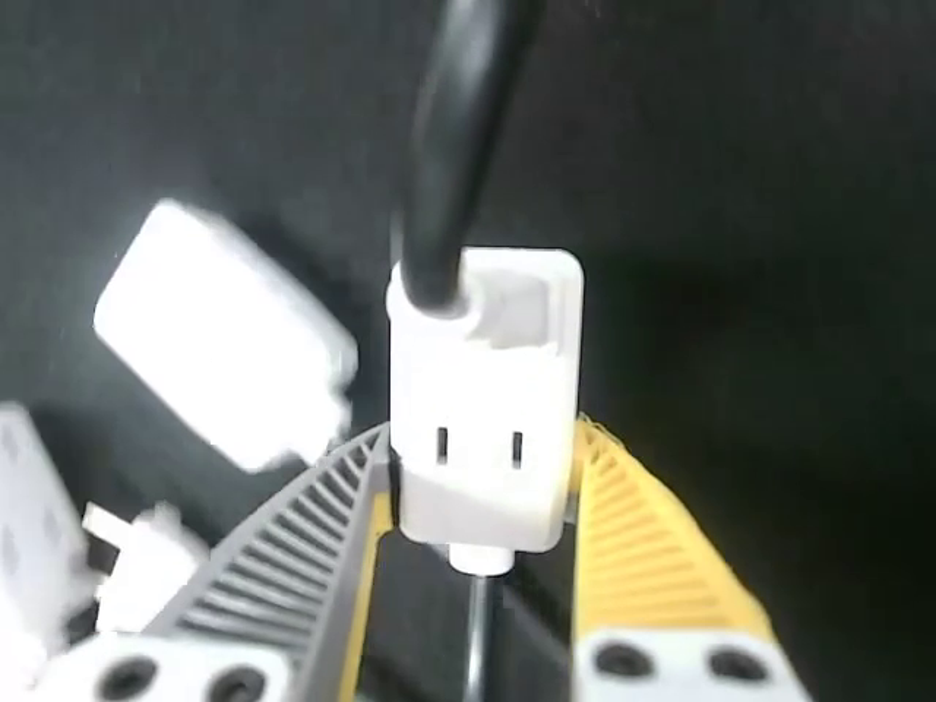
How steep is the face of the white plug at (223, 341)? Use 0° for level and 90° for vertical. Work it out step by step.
Normal (right, down, forward): [-0.17, 0.05, -0.98]
Up: [-0.18, 0.03, -0.98]
Result: 1 degree

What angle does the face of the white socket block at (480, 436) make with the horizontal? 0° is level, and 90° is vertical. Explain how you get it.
Normal (right, down, forward): [-0.11, 0.30, -0.95]
Up: [-0.18, 0.03, -0.98]
Result: 16 degrees

